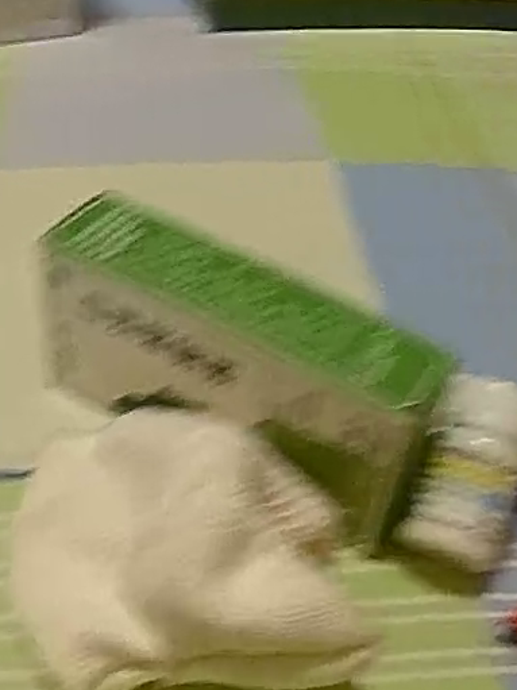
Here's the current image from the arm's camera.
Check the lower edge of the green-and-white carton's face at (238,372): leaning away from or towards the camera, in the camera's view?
Away.
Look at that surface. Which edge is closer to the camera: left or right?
Right.
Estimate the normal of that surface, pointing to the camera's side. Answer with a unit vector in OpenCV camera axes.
(-0.51, 0.51, -0.69)
